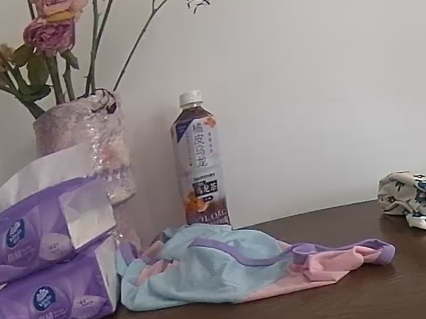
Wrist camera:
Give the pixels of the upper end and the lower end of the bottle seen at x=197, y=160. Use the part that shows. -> x=189, y=91 and x=209, y=229
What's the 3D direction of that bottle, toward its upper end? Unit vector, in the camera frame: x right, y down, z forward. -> (-0.18, -0.98, 0.01)
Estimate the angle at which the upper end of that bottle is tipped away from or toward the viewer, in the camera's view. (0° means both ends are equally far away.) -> 1° away from the viewer.
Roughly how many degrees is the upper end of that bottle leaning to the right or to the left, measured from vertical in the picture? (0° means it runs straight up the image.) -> 8° to the left.
